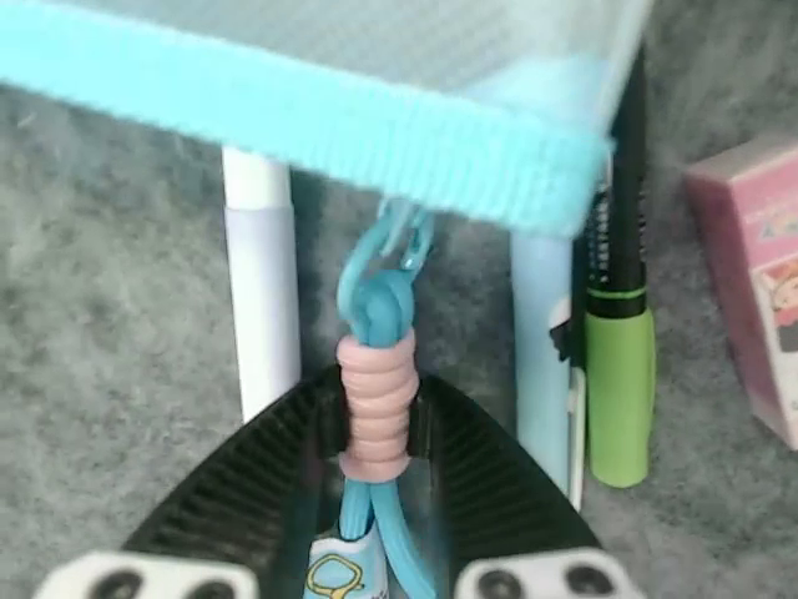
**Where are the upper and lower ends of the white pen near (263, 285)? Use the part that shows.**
(254, 149) and (271, 418)

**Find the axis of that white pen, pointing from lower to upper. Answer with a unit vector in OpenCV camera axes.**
(0.03, -0.93, -0.36)

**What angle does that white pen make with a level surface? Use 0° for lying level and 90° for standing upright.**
1°.

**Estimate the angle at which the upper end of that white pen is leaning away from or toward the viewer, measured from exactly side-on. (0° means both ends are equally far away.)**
Toward the viewer by 20°.

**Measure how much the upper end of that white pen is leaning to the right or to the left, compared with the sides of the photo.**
To the left by 4°.

